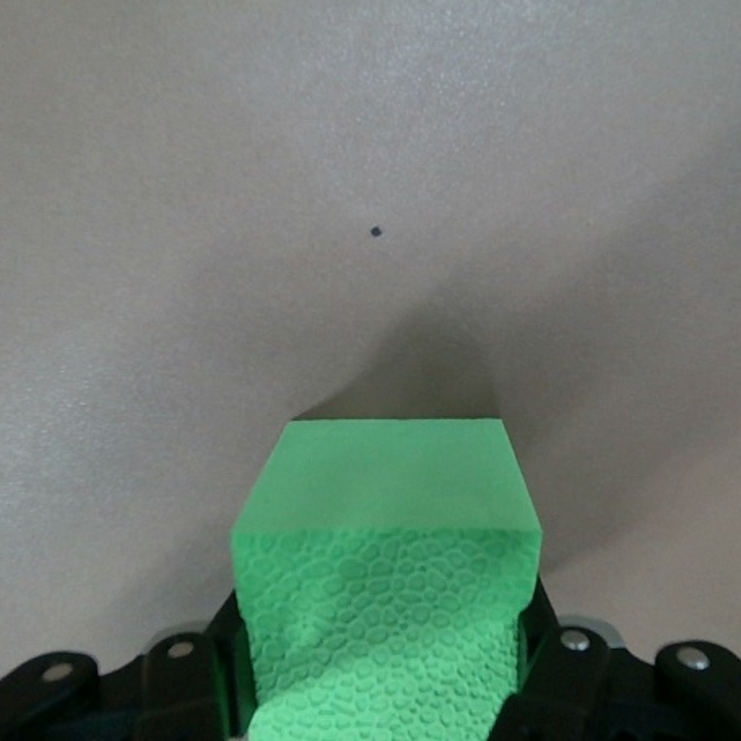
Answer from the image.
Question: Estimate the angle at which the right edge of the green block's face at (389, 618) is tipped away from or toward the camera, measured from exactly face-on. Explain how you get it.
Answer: Normal (right, down, forward): [-0.04, 0.22, -0.98]
Result: 0 deg

